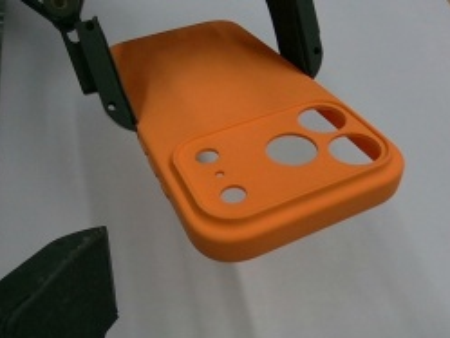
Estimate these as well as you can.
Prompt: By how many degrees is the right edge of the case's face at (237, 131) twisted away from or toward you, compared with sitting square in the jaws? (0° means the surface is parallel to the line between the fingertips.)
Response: 3° toward me.

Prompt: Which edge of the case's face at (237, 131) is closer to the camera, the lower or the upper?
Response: The lower edge.

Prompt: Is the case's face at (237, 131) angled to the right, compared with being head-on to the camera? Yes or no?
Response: No.

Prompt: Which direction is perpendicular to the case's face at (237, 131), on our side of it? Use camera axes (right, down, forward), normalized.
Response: x=-0.11, y=-0.77, z=-0.63

